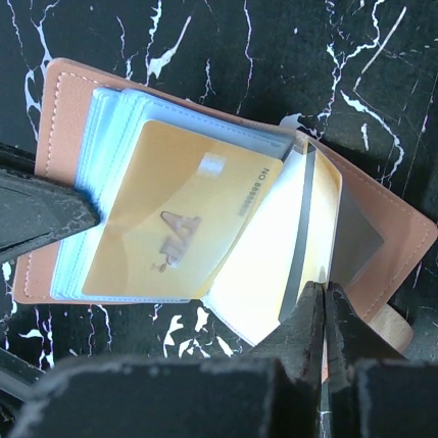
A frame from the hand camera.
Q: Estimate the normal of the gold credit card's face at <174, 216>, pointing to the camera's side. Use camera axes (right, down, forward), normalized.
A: [0.33, 0.66, -0.67]
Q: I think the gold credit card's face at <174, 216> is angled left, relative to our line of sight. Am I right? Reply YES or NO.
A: NO
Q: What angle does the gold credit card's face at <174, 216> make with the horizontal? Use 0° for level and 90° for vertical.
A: 64°
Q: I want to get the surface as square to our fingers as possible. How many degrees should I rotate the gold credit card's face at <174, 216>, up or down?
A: turn it up by 4°
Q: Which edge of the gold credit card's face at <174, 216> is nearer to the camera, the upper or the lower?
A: upper
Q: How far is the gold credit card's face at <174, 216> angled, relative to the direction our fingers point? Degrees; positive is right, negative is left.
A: 29
